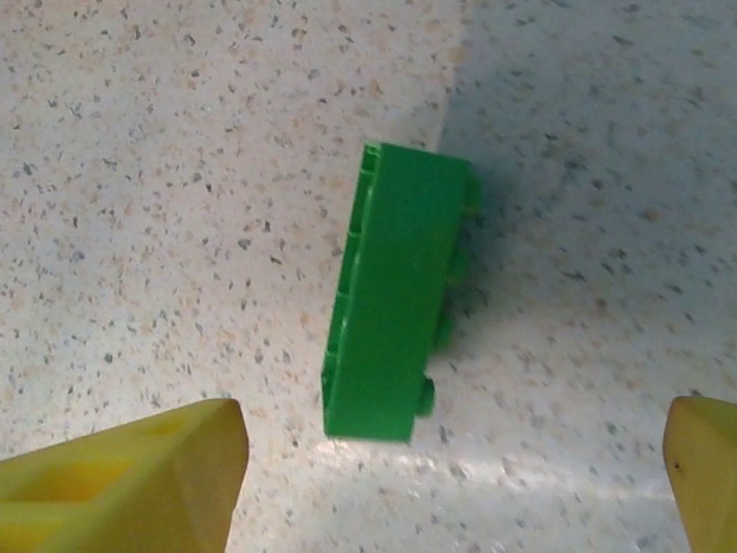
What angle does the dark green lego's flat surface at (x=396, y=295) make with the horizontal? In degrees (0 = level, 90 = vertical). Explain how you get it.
Normal (right, down, forward): [0.12, 0.27, -0.95]
Up: [-0.46, 0.13, -0.88]
Result: 35°

